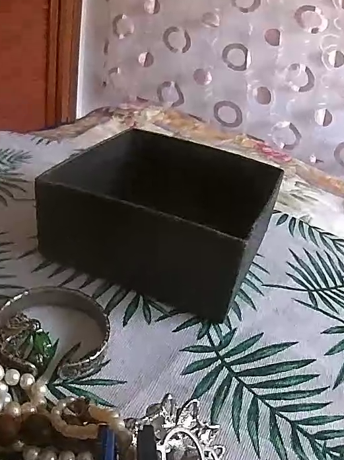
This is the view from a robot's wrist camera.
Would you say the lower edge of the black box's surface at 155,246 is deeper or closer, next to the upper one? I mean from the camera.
deeper
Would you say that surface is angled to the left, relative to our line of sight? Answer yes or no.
yes
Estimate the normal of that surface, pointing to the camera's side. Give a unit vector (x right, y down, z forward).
x=-0.41, y=0.41, z=-0.82
